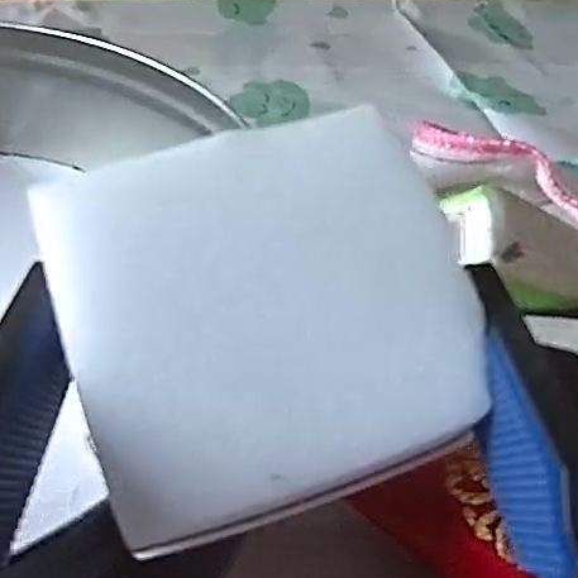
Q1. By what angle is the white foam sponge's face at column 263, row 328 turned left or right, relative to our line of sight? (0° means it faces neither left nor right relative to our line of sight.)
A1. 6 degrees right.

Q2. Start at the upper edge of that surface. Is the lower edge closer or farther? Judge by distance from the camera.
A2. Closer.

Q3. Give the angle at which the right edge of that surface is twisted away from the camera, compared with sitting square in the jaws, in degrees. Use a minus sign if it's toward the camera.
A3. 4

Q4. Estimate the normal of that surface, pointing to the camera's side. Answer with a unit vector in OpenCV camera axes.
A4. x=0.12, y=-0.37, z=-0.92

